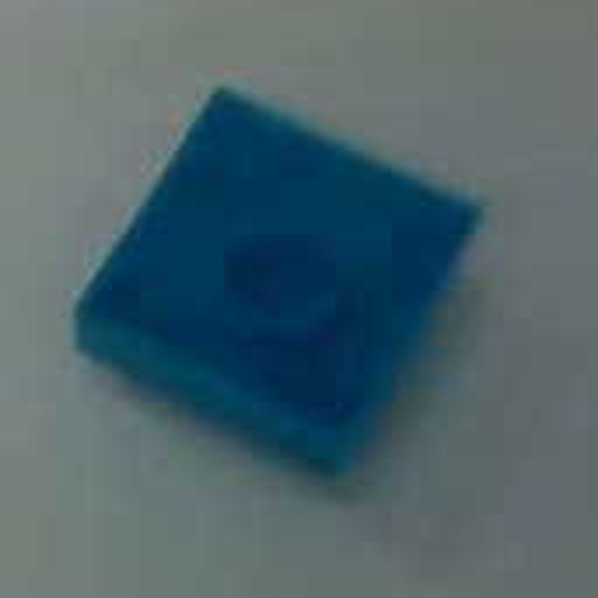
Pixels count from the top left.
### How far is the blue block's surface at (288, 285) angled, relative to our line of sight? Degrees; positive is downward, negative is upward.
-27

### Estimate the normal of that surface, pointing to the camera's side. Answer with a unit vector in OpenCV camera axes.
x=0.08, y=-0.45, z=-0.89

